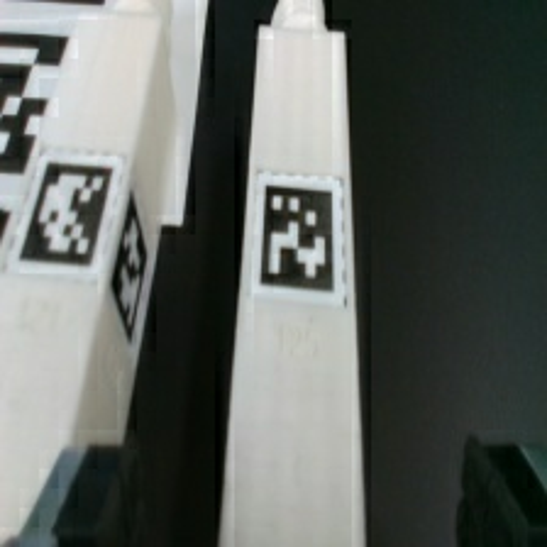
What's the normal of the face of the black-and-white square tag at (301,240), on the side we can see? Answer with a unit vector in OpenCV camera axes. (0.00, -0.57, -0.82)
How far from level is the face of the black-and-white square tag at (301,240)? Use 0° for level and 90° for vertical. 1 deg
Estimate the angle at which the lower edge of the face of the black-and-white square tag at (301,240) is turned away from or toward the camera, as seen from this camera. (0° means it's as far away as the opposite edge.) toward by 38 deg
